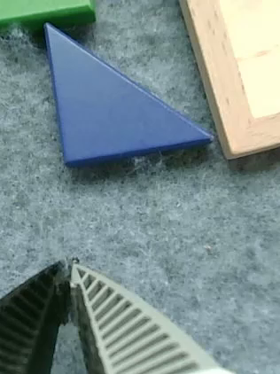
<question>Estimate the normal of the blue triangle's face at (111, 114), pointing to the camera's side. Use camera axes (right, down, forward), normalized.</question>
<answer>(0.03, -0.12, -0.99)</answer>
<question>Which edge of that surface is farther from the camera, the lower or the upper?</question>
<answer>Upper.</answer>
